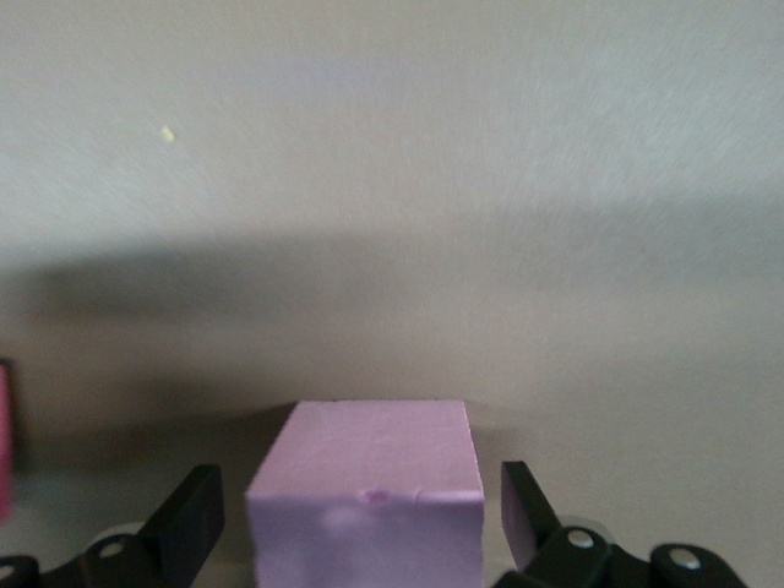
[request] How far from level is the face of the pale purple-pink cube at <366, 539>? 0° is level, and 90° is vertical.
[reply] 2 deg.
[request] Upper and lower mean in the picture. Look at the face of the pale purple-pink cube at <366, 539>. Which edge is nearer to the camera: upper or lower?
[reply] Upper.
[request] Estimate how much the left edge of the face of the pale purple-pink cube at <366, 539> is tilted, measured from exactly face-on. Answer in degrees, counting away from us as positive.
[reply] 6
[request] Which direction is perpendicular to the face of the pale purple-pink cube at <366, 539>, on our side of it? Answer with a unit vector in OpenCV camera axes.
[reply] (-0.04, 0.14, -0.99)
